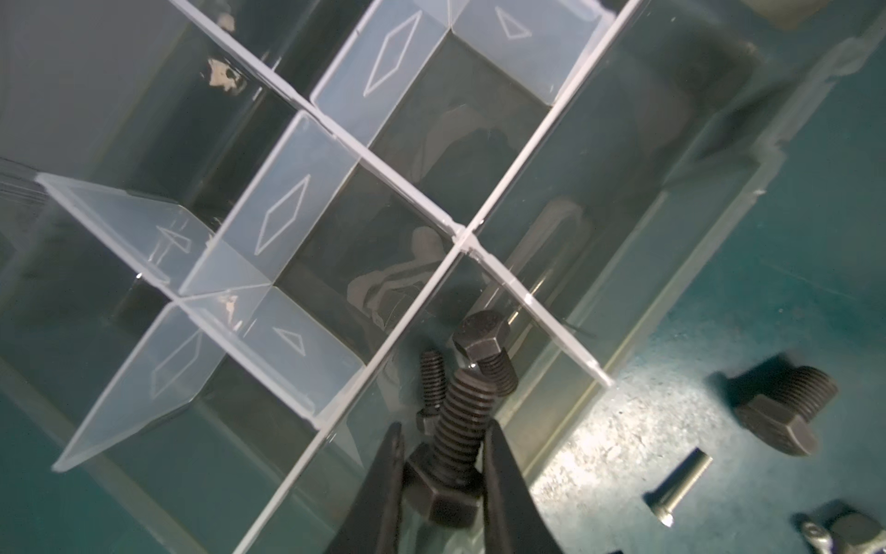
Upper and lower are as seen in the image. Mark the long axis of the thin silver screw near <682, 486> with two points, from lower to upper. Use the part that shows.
<656, 517> and <708, 455>
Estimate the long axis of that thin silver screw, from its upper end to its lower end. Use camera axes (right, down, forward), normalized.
x=-0.65, y=0.76, z=0.04
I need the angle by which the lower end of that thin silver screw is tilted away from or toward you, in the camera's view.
1° away.
